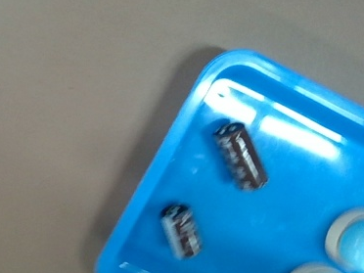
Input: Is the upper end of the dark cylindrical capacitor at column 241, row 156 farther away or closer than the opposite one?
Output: closer
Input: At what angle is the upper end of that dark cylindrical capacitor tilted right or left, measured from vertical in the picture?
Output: left by 27 degrees
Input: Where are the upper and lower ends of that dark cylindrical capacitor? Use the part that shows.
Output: column 224, row 125 and column 257, row 189
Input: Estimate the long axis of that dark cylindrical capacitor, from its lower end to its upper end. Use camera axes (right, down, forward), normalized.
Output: x=-0.44, y=-0.84, z=-0.31
